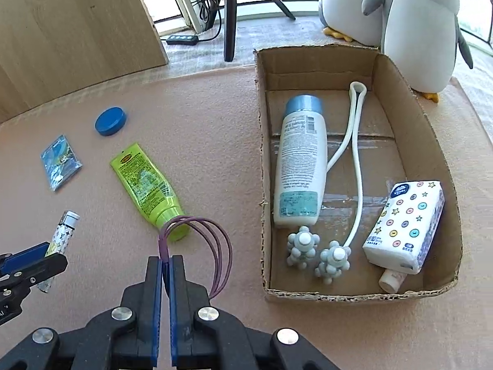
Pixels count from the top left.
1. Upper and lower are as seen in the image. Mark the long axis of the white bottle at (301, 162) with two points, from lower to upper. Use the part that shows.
(294, 229) and (303, 94)
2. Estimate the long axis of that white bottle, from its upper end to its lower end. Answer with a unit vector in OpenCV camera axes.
[-0.19, 0.85, -0.49]
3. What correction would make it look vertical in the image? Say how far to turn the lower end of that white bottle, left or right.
Turn it 4° right
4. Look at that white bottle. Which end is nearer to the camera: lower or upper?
Lower
